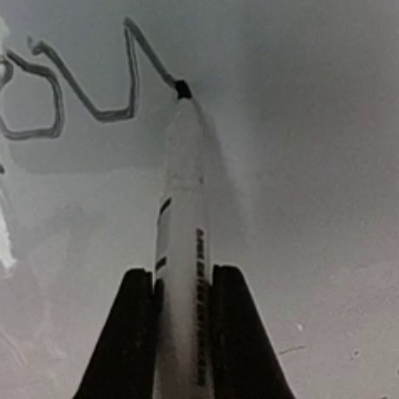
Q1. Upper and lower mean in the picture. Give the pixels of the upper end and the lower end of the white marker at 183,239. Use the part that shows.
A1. 183,81 and 183,398

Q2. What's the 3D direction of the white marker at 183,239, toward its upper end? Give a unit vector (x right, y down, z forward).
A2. [-0.02, -0.67, 0.74]

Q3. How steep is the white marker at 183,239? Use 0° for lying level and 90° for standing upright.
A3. 26°

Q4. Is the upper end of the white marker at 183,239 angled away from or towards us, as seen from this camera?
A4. Away from us

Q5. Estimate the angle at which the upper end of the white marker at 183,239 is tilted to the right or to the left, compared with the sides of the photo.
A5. 0°

